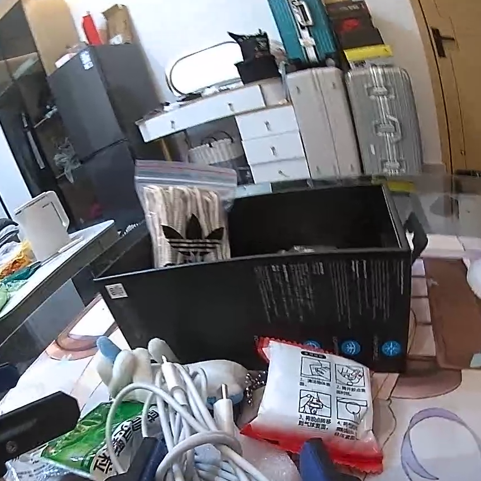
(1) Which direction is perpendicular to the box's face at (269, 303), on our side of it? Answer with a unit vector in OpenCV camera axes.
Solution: [-0.27, 0.40, -0.88]
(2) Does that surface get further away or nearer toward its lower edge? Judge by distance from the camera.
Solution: further away
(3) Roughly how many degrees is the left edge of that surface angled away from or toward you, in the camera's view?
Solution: away by 15 deg
